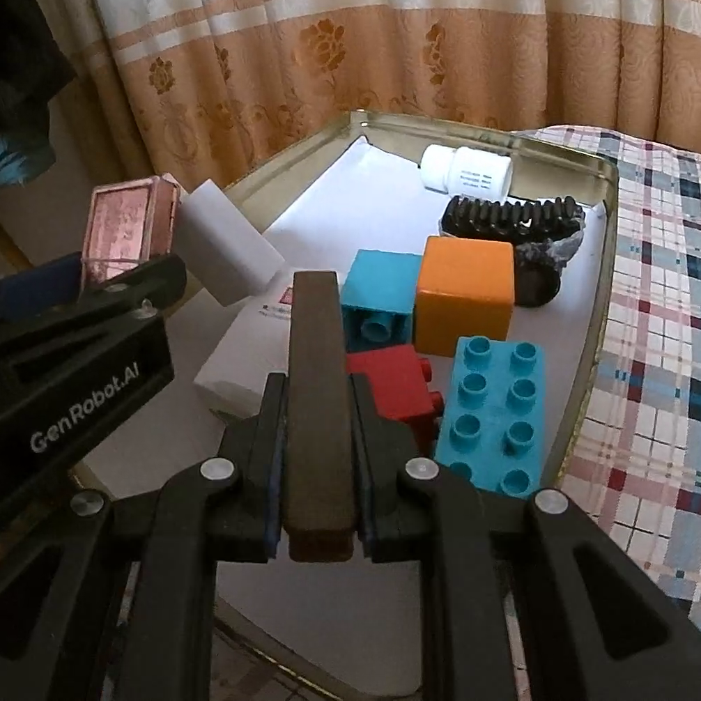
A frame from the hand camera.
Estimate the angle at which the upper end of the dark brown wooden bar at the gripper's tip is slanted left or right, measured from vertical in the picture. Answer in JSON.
{"direction": "left", "degrees": 2}
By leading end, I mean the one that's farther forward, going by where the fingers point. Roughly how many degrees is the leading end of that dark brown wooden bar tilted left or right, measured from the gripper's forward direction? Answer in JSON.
{"direction": "left", "degrees": 2}
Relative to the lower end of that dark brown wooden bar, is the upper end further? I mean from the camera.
Yes
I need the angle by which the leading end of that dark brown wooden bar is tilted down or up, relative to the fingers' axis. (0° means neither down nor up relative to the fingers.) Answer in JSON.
{"direction": "up", "degrees": 21}
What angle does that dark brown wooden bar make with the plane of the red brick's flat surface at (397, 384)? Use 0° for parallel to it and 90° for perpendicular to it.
2°
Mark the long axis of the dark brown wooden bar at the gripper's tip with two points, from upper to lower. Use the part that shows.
(311, 271) and (323, 562)
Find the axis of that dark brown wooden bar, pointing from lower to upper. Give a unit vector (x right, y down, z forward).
x=-0.09, y=-0.72, z=0.69
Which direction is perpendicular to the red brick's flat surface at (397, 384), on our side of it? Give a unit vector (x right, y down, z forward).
x=-0.07, y=-0.65, z=-0.76
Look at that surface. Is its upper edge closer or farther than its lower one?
Farther
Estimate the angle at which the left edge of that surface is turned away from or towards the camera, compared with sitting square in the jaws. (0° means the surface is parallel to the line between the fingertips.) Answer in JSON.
{"direction": "away", "degrees": 8}
